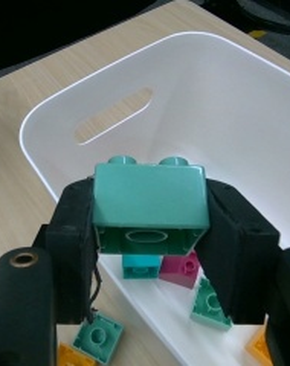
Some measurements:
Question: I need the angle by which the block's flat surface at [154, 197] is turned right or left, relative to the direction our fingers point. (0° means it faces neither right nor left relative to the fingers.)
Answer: Left by 2°.

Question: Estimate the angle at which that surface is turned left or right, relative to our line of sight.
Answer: Right by 5°.

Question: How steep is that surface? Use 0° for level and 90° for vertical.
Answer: 8°.

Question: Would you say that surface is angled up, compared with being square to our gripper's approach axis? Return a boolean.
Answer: True

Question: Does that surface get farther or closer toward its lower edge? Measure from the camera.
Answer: Closer.

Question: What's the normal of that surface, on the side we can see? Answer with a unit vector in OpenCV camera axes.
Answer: [0.05, -0.44, -0.89]

